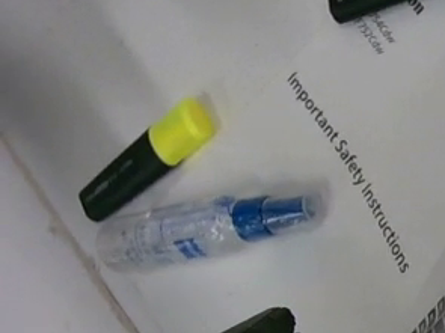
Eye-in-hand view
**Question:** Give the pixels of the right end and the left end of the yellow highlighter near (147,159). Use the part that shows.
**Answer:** (207,111) and (82,211)

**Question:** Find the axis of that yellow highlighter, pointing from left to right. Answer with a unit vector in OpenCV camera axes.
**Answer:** (0.63, -0.51, -0.58)

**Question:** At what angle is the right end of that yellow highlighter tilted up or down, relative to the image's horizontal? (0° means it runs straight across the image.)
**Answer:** 39 degrees up

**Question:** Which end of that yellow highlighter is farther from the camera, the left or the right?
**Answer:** left

